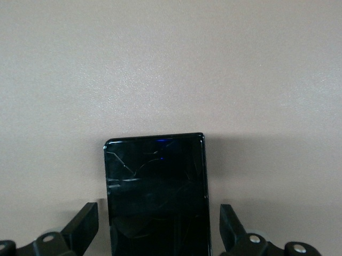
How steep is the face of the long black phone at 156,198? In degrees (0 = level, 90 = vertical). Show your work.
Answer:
Normal (right, down, forward): [0.00, -0.01, -1.00]
Up: [0.03, 0.03, -1.00]
Result: 3 degrees.
